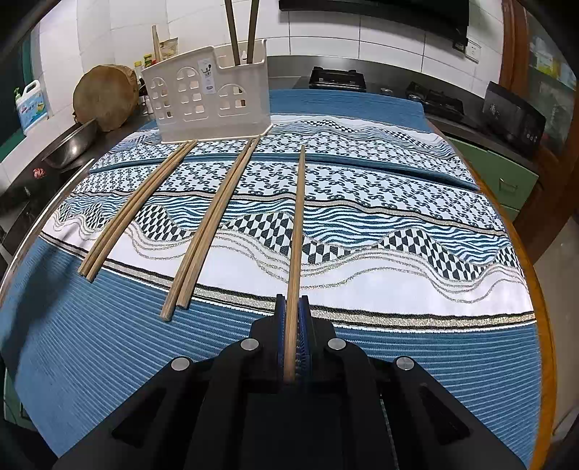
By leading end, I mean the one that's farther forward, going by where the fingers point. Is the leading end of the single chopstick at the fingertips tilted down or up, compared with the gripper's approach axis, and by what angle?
36° up
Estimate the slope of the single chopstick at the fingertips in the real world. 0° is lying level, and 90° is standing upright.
1°
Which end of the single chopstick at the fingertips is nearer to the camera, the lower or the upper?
lower
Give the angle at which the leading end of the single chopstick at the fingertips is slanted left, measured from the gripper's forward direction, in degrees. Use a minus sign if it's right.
-5
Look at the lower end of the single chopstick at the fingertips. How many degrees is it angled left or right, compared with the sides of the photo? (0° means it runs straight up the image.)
4° left
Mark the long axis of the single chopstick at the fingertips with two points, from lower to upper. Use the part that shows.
(x=287, y=382) and (x=302, y=145)
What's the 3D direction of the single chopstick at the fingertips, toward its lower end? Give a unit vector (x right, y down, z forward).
(-0.07, 0.75, -0.66)
